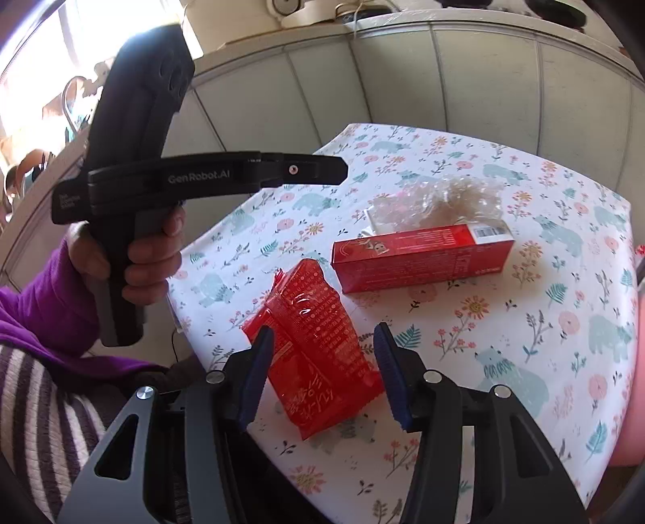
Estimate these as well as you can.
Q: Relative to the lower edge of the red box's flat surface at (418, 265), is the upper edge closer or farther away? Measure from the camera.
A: Closer.
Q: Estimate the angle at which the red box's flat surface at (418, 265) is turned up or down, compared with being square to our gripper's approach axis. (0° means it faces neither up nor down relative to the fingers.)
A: 36° down.
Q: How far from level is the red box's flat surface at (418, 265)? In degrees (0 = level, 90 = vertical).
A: 89°.
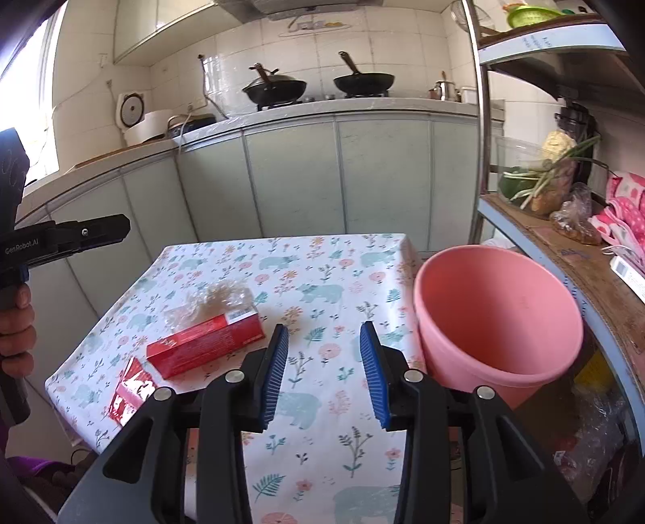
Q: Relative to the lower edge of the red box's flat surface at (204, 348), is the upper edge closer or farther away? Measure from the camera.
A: Closer.
